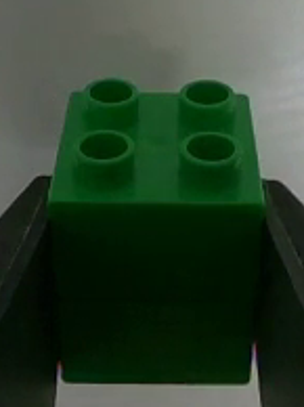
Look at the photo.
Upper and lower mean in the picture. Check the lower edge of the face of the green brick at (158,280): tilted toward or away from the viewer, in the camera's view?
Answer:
away from the viewer
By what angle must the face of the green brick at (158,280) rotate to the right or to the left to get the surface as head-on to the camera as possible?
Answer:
turn it to the right by 1°
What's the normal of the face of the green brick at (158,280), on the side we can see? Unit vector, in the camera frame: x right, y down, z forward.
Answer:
[-0.03, 0.58, -0.82]
